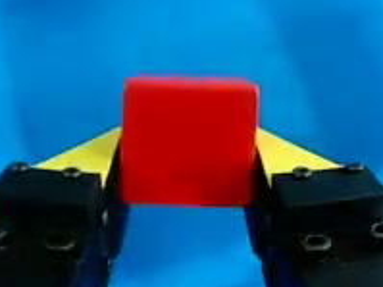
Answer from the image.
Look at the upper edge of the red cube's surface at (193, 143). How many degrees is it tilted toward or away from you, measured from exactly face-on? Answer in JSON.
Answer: {"direction": "toward", "degrees": 14}
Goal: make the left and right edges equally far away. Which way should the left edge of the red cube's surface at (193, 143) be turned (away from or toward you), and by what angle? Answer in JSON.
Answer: {"turn": "away", "degrees": 2}
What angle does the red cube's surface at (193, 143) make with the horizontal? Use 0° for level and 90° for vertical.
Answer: 23 deg
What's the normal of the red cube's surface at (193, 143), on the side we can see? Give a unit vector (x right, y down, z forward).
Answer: (0.03, 0.24, -0.97)
